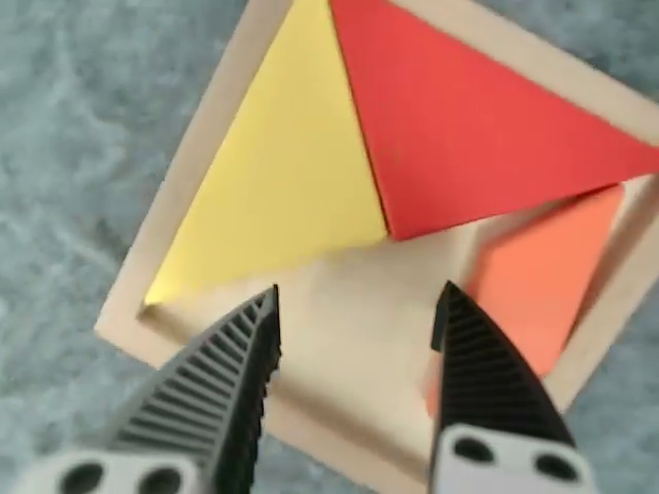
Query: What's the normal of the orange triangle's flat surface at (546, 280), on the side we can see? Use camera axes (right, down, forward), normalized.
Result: [-0.07, 0.22, -0.97]
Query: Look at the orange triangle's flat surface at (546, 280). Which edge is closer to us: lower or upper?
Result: upper
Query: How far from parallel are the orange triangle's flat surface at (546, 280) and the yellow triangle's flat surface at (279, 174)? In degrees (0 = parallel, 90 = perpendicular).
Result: 1 deg
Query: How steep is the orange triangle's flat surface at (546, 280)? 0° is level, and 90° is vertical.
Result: 3 deg
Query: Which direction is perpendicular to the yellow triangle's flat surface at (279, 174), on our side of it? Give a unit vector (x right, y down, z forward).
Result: [-0.05, 0.23, -0.97]
